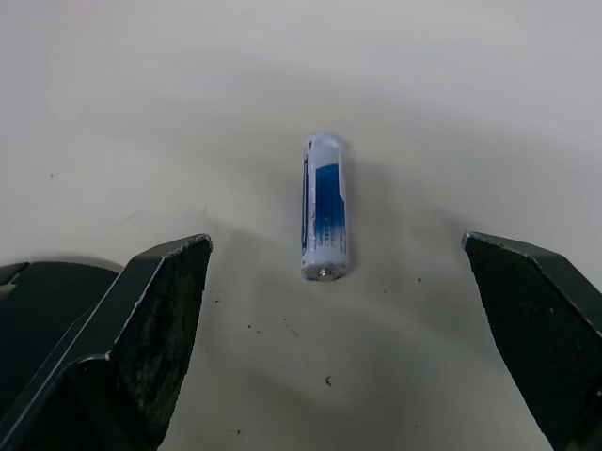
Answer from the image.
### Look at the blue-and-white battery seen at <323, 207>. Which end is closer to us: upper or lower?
lower

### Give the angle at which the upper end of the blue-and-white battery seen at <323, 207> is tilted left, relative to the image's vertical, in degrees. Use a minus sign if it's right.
1

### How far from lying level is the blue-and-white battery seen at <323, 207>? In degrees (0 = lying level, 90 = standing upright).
2 degrees

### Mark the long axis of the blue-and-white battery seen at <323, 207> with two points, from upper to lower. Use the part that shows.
<321, 132> and <325, 280>

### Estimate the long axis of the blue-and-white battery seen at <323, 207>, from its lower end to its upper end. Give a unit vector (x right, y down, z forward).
[0.01, -0.84, 0.54]

